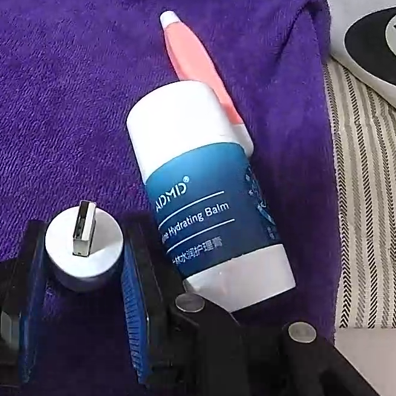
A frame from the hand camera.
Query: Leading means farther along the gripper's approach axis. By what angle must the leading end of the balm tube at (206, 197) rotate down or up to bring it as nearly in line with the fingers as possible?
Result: Turn it 42 degrees down.
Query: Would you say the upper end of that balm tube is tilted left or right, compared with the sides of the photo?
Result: Left.
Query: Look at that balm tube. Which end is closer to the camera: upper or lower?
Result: Lower.
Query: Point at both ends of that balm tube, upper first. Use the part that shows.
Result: (160, 87) and (244, 309)
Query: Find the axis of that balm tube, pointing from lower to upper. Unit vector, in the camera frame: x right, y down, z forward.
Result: x=-0.34, y=-0.89, z=0.31
